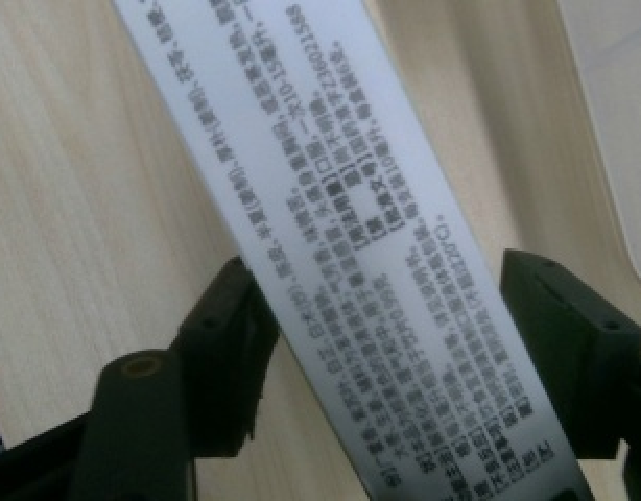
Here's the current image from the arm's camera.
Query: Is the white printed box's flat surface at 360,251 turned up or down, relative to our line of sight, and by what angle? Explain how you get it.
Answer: Normal (right, down, forward): (0.04, 0.05, -1.00)
Result: Down by 3°
